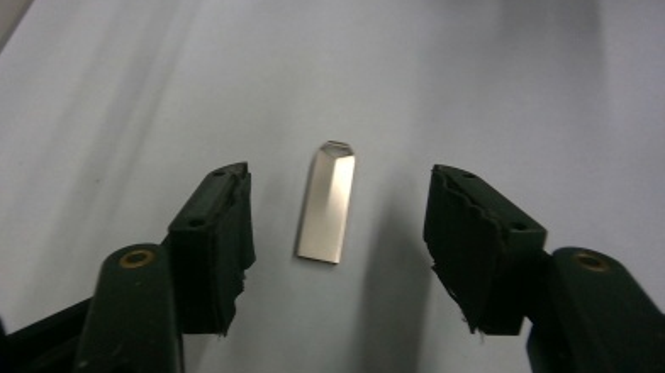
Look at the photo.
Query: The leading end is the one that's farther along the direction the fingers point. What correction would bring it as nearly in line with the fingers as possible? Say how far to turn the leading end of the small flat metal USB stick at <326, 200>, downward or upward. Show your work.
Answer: Ends: upper <338, 141>; lower <315, 260>
Axis, lower to upper (right, down, forward): [0.17, -0.91, 0.38]
Fingers: [-0.07, -0.32, 0.95]
Result: turn it downward by 50°
